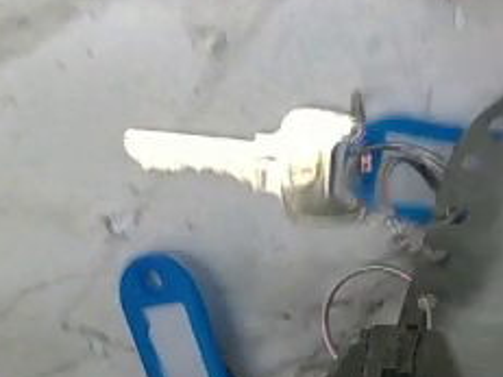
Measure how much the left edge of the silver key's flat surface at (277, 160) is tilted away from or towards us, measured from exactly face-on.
away from us by 12 deg
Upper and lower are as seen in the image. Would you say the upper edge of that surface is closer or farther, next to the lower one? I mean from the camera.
closer
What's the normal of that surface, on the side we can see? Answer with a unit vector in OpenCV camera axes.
(-0.24, 0.25, -0.94)
